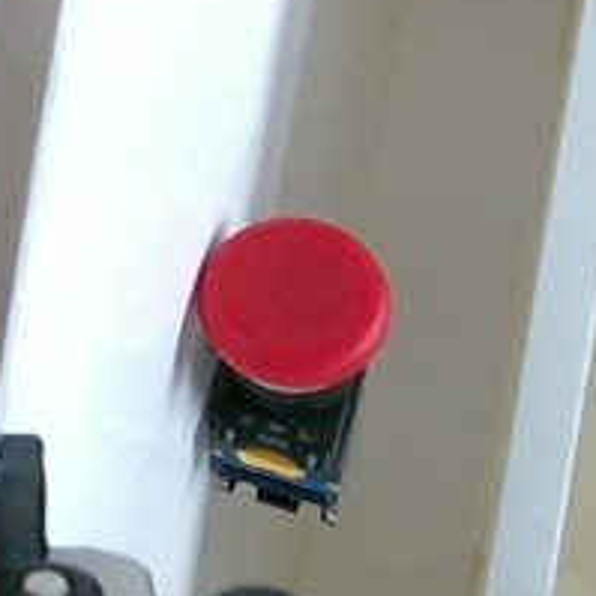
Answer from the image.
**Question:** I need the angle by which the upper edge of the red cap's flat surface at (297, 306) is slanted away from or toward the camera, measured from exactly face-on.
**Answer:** Away by 26 degrees.

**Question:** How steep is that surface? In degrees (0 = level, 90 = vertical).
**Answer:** 86 degrees.

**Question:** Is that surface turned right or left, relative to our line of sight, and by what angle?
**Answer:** Right by 4 degrees.

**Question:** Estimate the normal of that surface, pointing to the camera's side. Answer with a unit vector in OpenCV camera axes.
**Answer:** (0.06, -0.44, -0.89)

